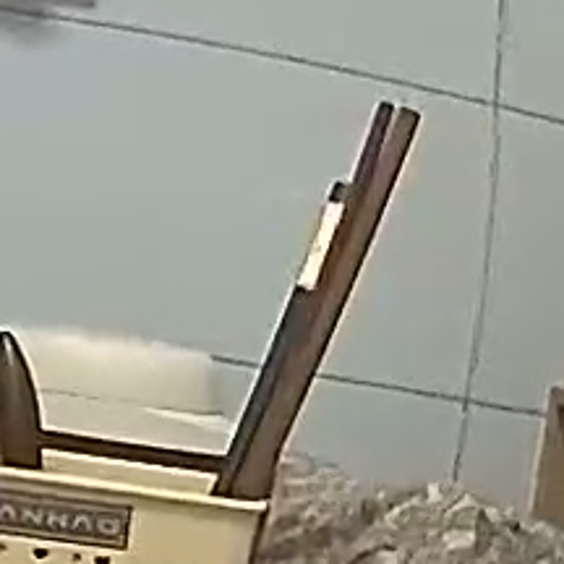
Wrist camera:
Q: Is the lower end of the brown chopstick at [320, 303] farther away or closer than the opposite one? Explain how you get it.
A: Ends: lower [229, 499]; upper [403, 104]
Axis, upper to lower (right, down, forward): [-0.42, 0.90, 0.15]
Result: Farther away.
